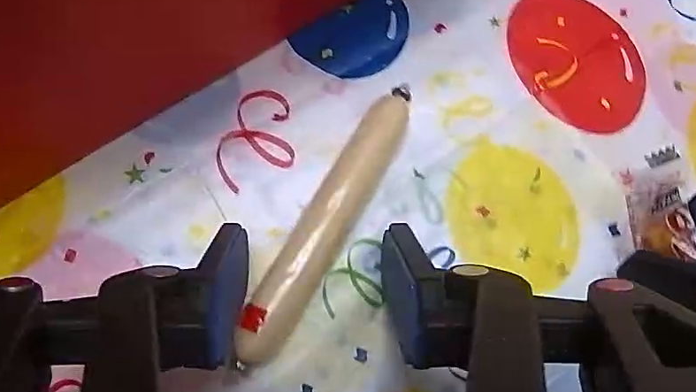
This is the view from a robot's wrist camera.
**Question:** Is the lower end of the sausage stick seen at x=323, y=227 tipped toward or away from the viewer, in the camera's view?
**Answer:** toward

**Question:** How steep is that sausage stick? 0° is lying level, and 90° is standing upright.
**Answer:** 1°

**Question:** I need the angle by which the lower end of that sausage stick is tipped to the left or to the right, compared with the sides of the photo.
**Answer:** left by 30°

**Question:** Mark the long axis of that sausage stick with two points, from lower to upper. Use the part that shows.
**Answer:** x=240, y=365 and x=403, y=86

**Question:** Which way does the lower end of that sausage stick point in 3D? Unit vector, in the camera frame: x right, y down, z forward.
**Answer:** x=-0.47, y=0.83, z=-0.31

